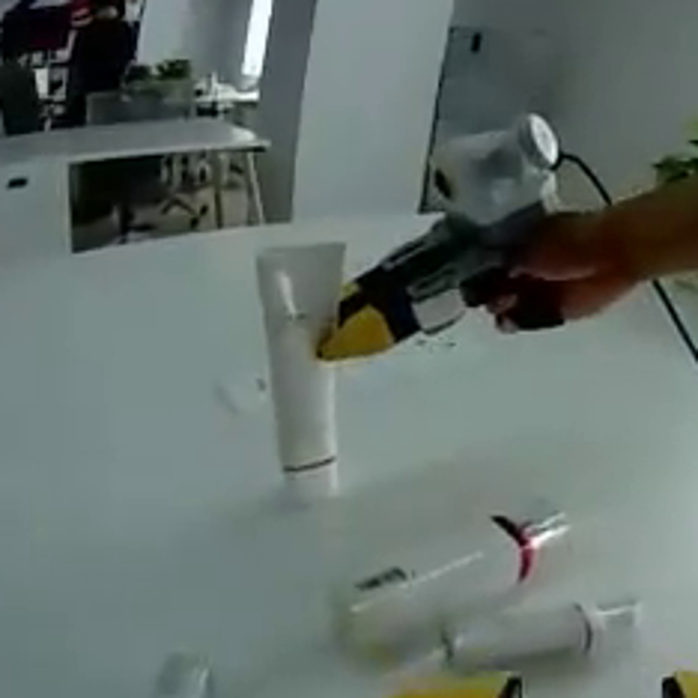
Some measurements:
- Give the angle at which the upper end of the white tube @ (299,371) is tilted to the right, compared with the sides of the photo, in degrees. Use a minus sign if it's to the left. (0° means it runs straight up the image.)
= -4
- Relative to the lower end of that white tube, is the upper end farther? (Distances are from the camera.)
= No.
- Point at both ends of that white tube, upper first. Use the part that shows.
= (294,244) and (312,498)
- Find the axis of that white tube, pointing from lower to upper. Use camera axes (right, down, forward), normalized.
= x=-0.02, y=-0.91, z=-0.41
